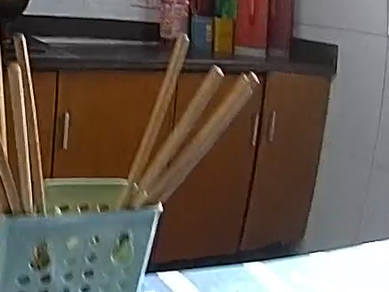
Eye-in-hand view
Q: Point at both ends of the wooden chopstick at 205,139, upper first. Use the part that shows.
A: 254,75 and 153,200
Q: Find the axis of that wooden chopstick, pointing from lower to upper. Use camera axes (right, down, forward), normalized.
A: x=0.64, y=-0.73, z=-0.23
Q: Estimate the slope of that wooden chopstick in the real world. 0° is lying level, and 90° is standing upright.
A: 59 degrees
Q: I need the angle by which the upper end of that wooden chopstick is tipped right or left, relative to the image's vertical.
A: right by 39 degrees
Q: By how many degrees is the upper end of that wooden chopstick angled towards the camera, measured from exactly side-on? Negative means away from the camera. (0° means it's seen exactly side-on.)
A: 12
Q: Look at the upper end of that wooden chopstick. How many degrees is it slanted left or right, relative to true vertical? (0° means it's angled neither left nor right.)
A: right by 31 degrees
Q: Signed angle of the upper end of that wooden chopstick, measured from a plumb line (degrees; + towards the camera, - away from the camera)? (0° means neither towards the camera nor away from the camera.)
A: 2
